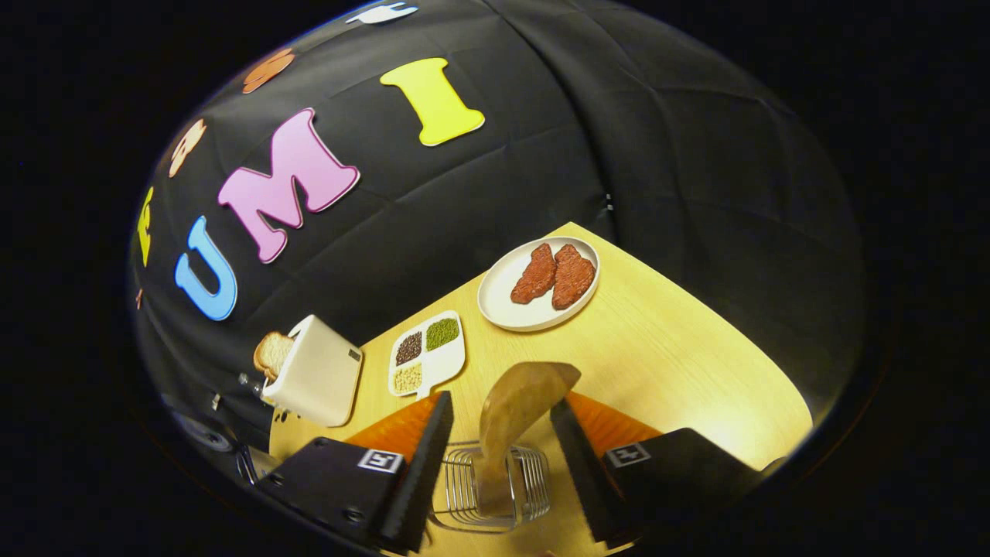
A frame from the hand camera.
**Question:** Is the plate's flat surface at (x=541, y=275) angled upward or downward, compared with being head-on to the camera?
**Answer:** Upward

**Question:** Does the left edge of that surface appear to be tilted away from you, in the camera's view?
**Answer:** Yes

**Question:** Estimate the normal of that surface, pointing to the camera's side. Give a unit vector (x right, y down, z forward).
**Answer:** x=-0.60, y=-0.63, z=-0.50

